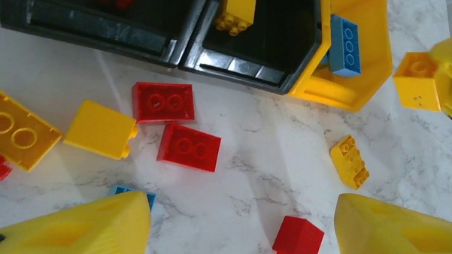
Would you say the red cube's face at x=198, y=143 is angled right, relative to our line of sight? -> Yep
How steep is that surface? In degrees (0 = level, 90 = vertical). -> 3 degrees
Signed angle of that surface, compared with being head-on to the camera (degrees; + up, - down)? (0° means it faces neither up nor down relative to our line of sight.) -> 5
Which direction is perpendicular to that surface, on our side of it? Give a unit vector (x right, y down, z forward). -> x=0.46, y=-0.13, z=-0.88
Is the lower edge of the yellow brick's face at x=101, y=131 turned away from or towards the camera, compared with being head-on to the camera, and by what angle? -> Towards by 7 degrees
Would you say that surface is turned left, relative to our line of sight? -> Nope
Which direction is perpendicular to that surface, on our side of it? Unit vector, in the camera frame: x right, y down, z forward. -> x=0.51, y=-0.14, z=-0.85
